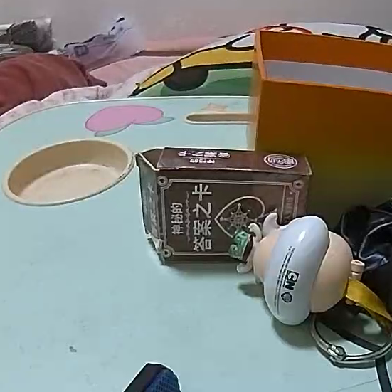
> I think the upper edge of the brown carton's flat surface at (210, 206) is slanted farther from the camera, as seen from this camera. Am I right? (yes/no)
No
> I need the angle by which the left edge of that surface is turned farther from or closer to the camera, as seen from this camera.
0 degrees
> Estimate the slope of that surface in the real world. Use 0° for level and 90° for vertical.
89 degrees
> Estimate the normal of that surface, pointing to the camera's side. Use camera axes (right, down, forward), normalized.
[-0.03, 0.48, -0.88]
